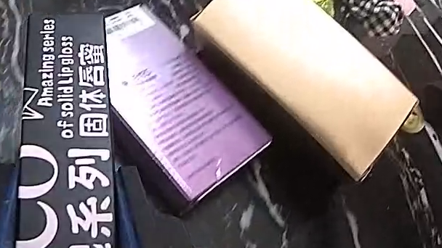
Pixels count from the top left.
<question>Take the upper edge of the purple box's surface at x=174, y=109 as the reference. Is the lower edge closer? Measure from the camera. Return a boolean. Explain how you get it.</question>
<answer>Normal (right, down, forward): (0.38, -0.53, -0.76)
Result: True</answer>
